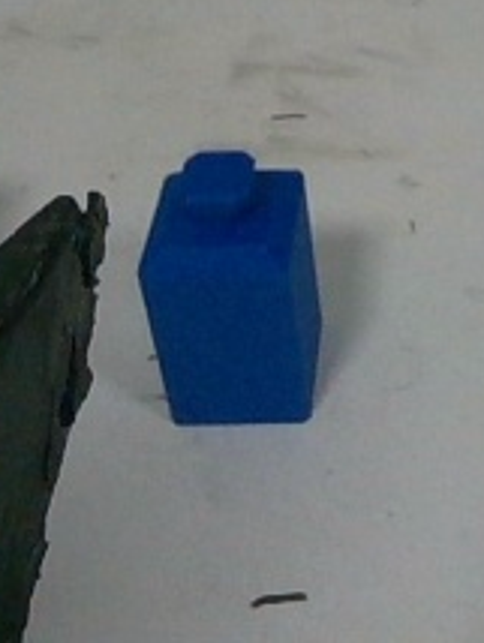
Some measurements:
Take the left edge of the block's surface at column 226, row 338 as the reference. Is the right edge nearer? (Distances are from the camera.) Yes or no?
yes

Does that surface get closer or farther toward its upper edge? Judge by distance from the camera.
closer

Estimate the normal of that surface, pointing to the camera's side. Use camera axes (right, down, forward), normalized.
(-0.10, 0.76, -0.65)

